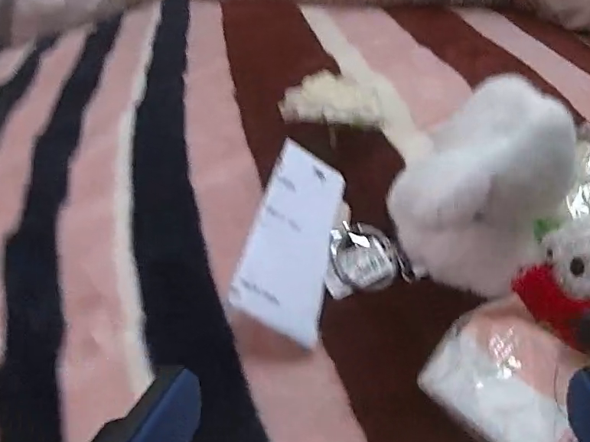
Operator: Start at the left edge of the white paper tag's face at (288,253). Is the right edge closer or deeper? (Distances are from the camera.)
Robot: Deeper
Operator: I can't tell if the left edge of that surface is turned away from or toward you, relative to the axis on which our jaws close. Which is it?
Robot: Toward
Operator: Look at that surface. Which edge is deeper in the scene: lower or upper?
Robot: Upper
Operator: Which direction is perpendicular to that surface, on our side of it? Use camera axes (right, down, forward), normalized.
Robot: x=0.49, y=-0.53, z=-0.69
